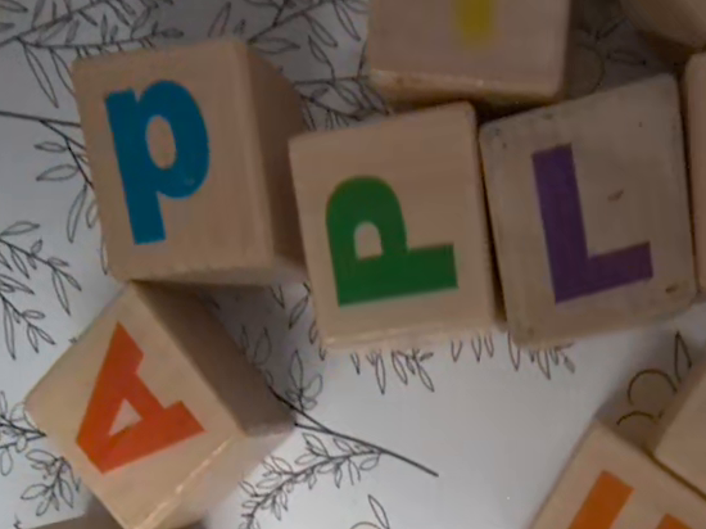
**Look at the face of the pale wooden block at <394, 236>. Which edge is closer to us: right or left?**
right

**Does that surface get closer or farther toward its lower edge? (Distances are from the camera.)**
closer

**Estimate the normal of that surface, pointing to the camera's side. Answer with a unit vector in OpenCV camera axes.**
(-0.24, -0.11, -0.96)

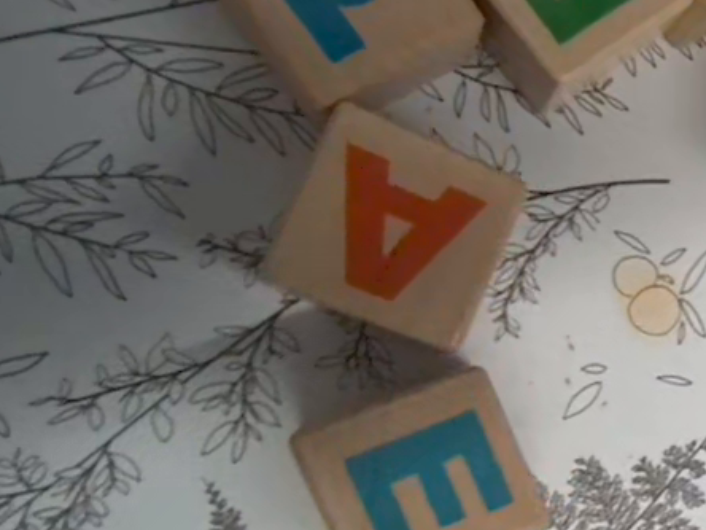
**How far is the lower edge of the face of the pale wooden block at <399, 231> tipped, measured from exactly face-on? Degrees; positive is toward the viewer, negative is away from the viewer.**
4

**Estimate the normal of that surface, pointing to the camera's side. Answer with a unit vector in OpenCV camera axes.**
(-0.05, -0.04, -1.00)

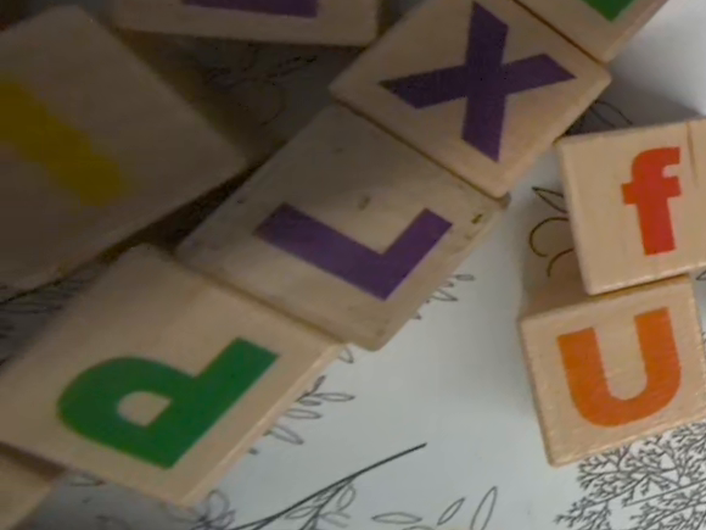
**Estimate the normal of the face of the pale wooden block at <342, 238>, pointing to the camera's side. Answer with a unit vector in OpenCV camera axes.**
(-0.13, 0.14, -0.98)

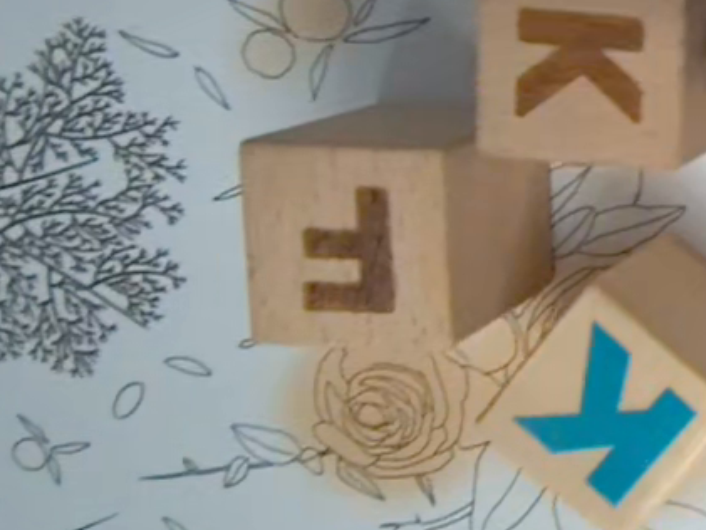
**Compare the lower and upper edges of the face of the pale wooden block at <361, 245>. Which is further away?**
lower

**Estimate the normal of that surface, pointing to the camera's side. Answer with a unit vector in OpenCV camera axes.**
(-0.55, 0.27, -0.79)

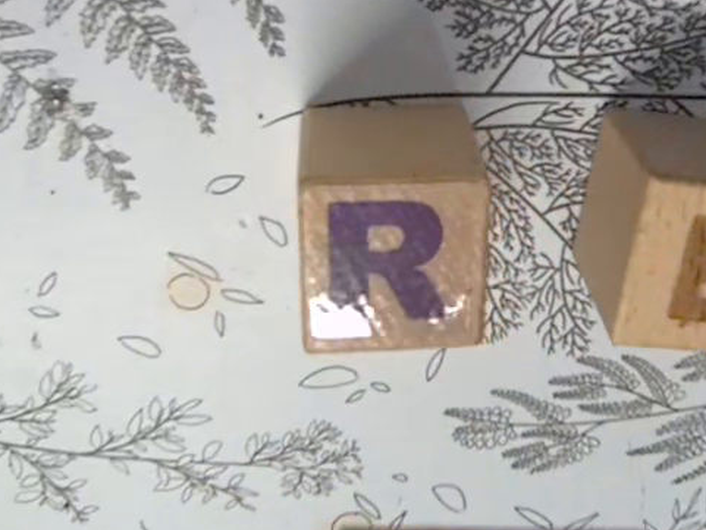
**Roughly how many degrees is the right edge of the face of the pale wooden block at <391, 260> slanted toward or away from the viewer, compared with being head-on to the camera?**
4 degrees away

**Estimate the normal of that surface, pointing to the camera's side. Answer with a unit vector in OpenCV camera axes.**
(0.03, 0.49, -0.87)

